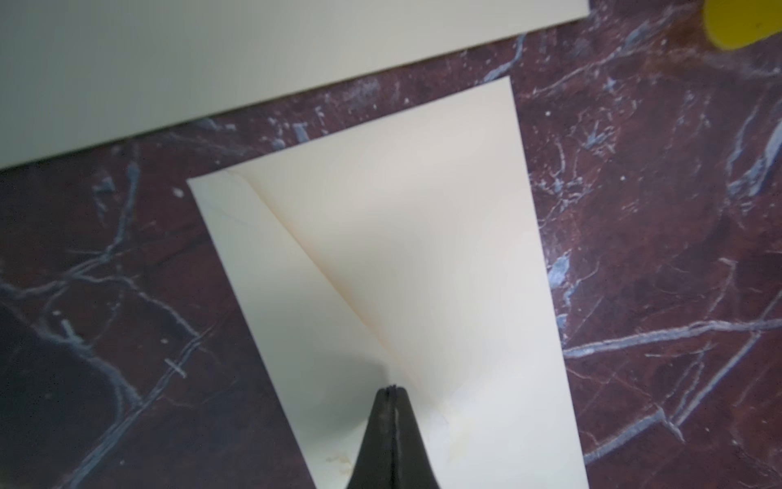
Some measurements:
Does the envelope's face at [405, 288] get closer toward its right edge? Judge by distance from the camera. no
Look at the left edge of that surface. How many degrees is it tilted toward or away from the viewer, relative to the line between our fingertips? 5° toward
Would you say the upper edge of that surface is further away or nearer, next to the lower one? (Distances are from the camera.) nearer
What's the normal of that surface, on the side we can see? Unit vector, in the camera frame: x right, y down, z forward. [0.10, 0.17, -0.98]
